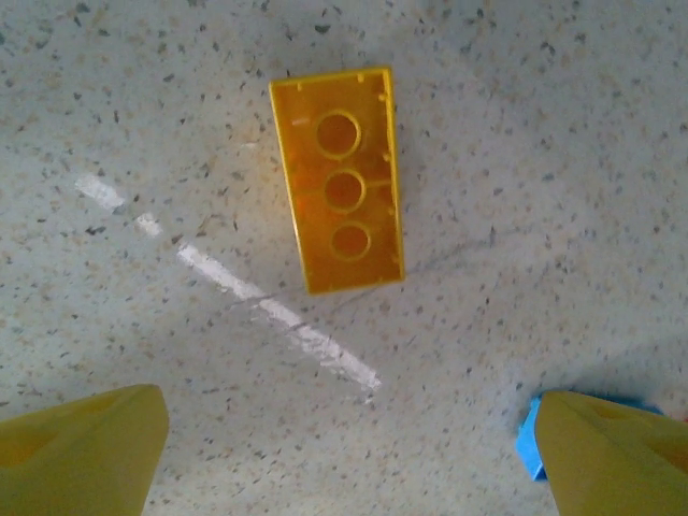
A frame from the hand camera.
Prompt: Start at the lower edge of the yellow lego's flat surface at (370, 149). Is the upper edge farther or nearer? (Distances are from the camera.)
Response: nearer

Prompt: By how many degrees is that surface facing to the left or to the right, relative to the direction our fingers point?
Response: right by 11°

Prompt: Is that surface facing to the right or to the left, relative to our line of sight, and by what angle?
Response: right by 14°

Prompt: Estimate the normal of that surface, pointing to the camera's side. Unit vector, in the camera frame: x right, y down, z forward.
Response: x=0.17, y=0.43, z=-0.89

